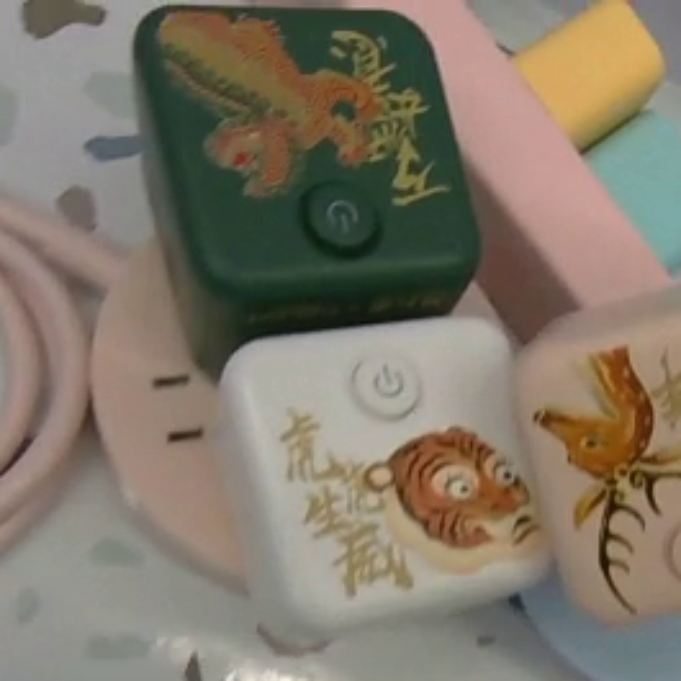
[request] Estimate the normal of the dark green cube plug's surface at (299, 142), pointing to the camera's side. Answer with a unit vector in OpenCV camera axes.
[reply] (0.13, -0.31, -0.94)
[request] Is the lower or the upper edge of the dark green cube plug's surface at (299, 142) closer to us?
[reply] the lower edge
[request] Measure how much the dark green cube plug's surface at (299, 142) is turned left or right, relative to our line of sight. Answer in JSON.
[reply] {"direction": "right", "degrees": 8}
